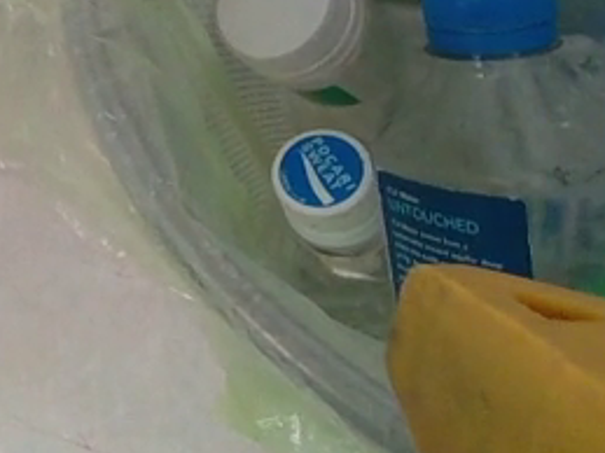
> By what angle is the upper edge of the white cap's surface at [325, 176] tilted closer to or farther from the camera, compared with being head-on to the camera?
Farther by 20°
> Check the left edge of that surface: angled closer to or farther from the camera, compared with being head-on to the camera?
Farther
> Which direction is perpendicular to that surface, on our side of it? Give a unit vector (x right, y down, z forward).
(-0.28, -0.29, -0.91)
